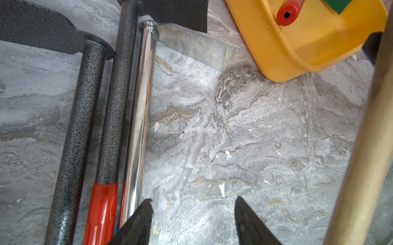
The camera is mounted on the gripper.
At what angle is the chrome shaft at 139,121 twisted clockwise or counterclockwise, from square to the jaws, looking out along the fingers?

CW by 4 degrees

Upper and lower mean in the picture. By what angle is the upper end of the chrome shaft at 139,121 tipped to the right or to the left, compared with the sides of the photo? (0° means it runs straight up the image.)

right by 7 degrees

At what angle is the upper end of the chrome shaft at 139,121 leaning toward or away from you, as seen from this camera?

away by 15 degrees

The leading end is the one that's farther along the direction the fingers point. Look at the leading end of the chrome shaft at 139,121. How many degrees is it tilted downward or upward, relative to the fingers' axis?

up by 52 degrees

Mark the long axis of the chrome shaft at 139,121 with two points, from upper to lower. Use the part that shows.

151,20 and 127,226

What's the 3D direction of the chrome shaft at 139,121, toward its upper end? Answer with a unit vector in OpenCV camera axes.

x=0.04, y=-0.98, z=0.21

